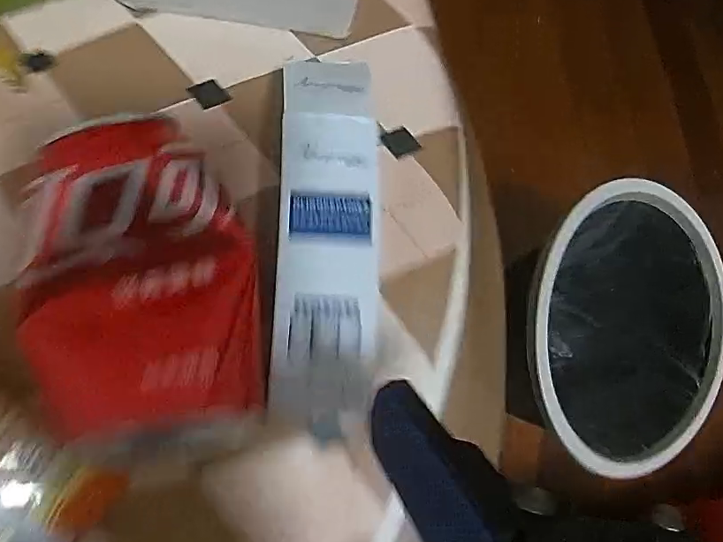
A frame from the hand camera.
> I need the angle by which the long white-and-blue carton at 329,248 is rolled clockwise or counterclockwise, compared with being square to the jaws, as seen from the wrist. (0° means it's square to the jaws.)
6 degrees CW
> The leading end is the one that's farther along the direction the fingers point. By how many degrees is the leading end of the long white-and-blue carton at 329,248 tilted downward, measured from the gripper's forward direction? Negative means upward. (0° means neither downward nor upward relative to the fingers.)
-64
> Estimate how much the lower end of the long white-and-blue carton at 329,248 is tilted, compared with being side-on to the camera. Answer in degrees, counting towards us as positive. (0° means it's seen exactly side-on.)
11
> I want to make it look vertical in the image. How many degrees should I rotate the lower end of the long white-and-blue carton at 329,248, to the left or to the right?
Turn it 2 degrees right
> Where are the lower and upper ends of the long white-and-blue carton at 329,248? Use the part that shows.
314,436 and 328,60
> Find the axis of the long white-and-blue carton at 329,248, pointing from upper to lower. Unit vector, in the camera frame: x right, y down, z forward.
x=-0.03, y=0.99, z=-0.14
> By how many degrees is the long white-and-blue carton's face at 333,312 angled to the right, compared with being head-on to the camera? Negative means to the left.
11
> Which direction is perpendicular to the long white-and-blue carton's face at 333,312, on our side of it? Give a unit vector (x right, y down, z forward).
x=0.25, y=-0.09, z=-0.96
